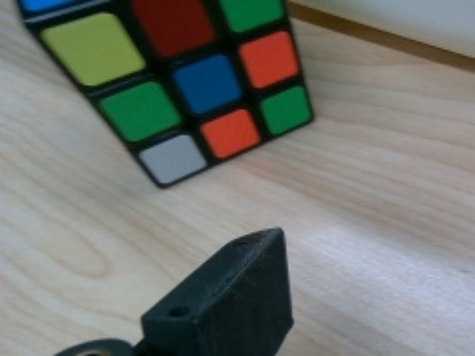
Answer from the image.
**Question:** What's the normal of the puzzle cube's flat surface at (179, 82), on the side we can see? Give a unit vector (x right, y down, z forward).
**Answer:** [0.34, 0.63, -0.70]

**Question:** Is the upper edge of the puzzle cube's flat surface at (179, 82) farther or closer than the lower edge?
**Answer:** Closer

